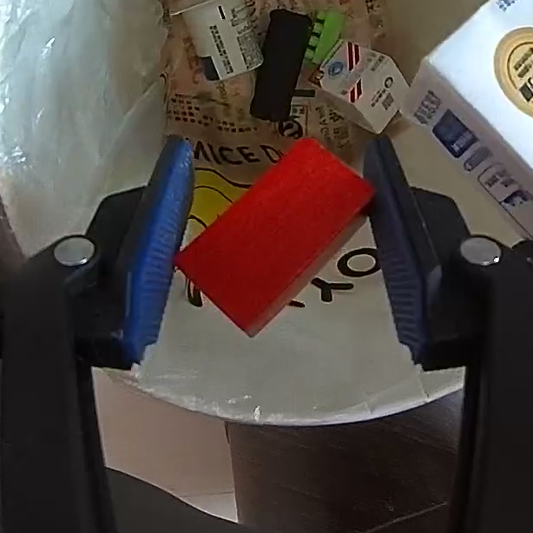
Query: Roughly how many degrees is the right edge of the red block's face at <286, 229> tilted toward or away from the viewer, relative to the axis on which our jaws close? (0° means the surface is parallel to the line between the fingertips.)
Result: toward by 3°
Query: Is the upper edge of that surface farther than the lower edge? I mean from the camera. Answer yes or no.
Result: yes
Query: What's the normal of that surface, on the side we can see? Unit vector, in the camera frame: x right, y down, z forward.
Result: x=-0.07, y=-0.21, z=-0.97
